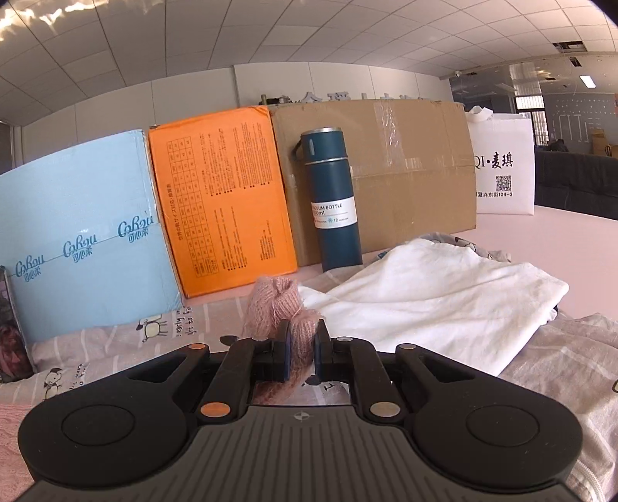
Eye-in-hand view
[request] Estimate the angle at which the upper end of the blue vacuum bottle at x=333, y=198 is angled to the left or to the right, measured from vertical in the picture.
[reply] To the left by 8°.
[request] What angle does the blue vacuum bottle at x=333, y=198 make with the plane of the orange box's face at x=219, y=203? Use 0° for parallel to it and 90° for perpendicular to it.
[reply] 2°.
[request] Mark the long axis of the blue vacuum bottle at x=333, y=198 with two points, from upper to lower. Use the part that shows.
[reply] x=323, y=128 and x=341, y=269
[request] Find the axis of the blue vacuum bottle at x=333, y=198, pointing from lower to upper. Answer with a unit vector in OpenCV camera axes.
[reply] (-0.14, -0.95, -0.29)
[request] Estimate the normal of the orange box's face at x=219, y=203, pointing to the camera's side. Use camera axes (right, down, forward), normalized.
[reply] (0.27, 0.21, -0.94)
